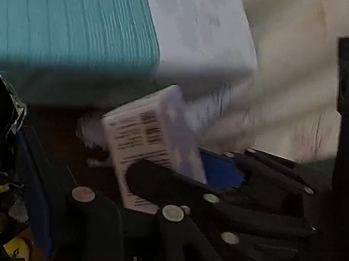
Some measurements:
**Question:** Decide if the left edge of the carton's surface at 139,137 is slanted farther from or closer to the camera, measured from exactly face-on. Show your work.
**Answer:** Normal (right, down, forward): (-0.27, 0.21, -0.94)
Result: Farther from the camera.

